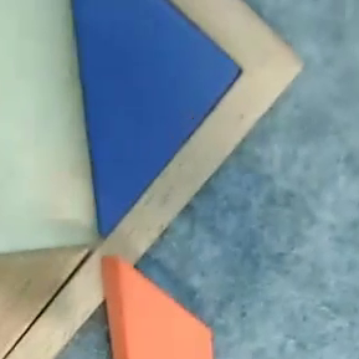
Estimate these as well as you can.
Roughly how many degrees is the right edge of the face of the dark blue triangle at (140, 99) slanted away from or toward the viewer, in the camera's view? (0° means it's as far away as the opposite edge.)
Away by 2 degrees.
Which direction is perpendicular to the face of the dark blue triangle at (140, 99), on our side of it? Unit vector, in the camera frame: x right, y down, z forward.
(0.10, 0.11, -0.99)
